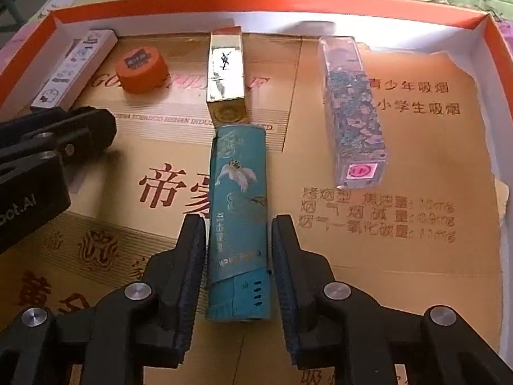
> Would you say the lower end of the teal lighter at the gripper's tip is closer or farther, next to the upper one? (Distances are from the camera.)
Closer.
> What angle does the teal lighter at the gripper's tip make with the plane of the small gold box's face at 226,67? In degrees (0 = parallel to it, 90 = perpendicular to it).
5 degrees.
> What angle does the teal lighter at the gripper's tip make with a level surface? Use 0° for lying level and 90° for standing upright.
4 degrees.
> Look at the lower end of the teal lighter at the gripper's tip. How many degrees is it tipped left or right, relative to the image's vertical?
0 degrees.
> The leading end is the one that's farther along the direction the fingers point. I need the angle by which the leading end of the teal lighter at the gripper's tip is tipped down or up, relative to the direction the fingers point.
Up by 41 degrees.
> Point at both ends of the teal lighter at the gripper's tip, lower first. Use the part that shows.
237,321 and 236,124
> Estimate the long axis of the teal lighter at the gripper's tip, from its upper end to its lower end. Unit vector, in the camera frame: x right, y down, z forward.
(0.03, 0.91, -0.41)
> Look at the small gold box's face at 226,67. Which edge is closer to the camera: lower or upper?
The lower edge.
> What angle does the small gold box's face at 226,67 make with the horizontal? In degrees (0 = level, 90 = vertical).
2 degrees.
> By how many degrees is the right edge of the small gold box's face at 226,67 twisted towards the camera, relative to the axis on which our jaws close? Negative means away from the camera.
8
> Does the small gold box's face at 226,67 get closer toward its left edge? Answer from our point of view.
No.
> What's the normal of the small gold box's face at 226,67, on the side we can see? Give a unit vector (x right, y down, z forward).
(-0.09, -0.48, -0.87)
